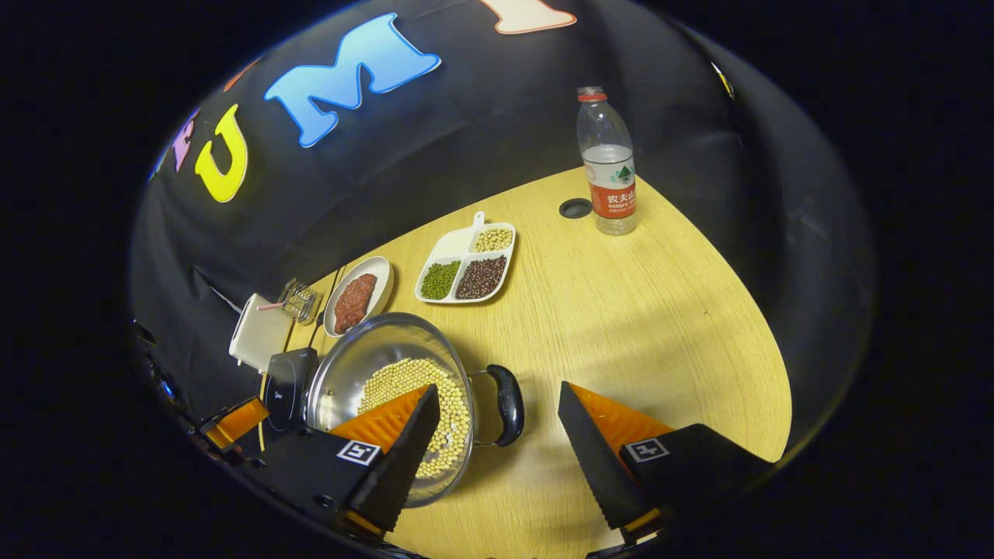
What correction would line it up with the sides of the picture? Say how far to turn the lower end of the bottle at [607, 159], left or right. turn it 10° left
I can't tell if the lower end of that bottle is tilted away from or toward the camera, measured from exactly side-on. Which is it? away
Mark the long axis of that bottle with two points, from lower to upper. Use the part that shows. [615, 234] and [589, 86]
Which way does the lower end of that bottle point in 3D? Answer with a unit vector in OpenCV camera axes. [0.30, 0.71, 0.63]
